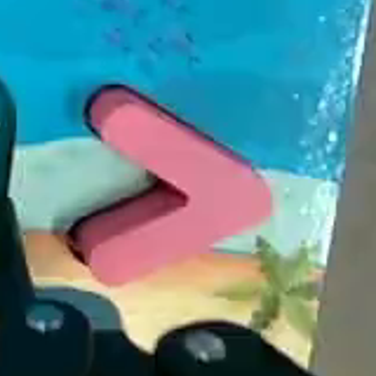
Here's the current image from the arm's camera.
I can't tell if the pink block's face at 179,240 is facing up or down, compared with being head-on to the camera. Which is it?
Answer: Down.
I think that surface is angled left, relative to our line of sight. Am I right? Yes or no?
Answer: No.
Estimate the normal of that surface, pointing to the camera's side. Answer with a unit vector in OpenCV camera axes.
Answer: x=0.27, y=0.46, z=-0.85
